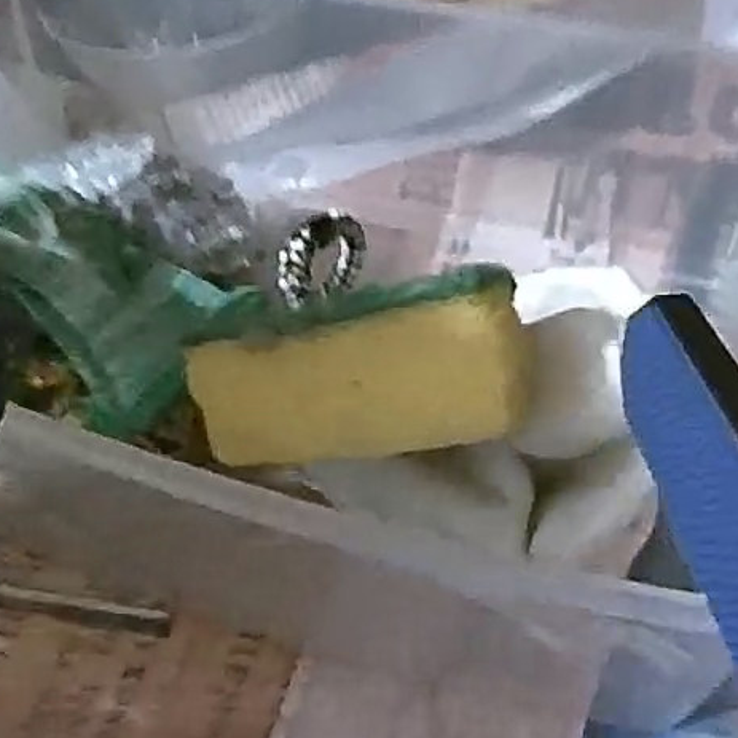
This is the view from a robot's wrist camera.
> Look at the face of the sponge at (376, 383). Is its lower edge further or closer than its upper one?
further
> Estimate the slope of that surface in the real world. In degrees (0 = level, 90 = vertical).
56°
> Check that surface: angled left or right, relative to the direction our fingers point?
left
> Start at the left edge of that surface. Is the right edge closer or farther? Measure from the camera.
closer
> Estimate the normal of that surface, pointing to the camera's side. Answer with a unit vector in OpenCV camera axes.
[-0.35, 0.26, -0.90]
